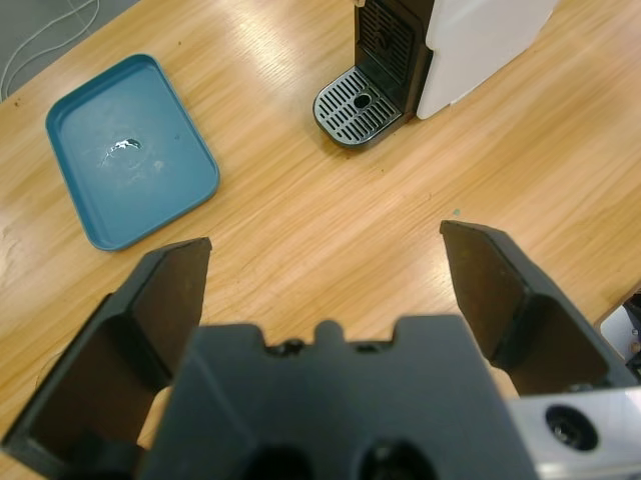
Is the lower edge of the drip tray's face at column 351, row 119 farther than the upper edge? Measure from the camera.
no

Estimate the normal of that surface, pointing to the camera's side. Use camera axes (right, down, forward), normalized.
(-0.11, -0.23, -0.97)

